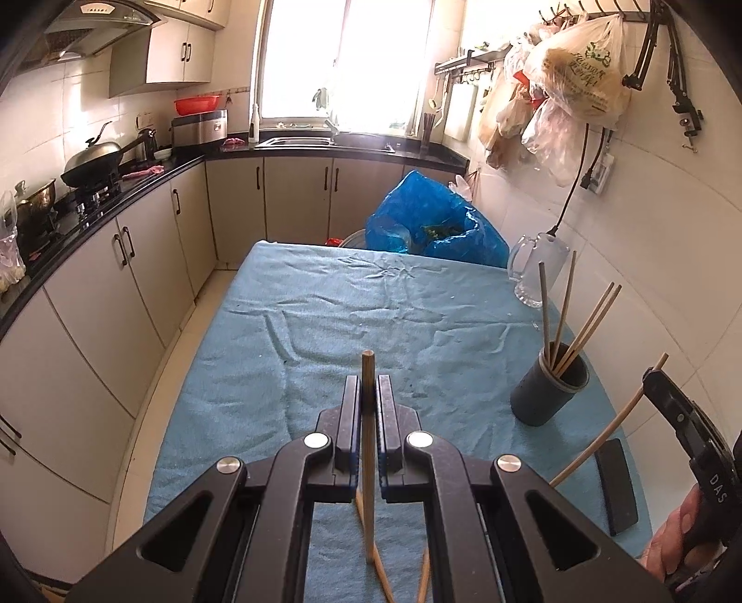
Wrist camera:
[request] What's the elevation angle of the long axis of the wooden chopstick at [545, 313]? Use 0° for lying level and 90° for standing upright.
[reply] 57 degrees
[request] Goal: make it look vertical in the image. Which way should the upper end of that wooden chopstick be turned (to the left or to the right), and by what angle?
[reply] turn it right by 3 degrees
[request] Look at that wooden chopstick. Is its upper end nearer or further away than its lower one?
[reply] nearer
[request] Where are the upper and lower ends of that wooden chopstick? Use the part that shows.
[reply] [540, 261] and [546, 366]
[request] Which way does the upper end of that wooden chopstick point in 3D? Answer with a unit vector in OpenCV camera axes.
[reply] (-0.28, -0.93, -0.26)
